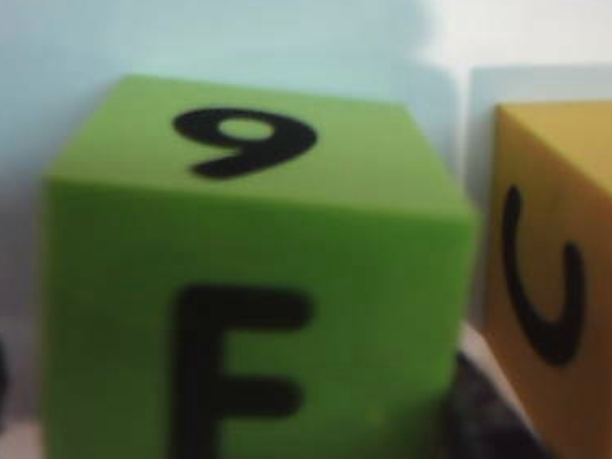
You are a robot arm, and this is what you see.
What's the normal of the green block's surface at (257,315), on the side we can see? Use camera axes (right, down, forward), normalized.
(0.04, 0.41, -0.91)
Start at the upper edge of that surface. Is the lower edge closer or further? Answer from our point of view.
further
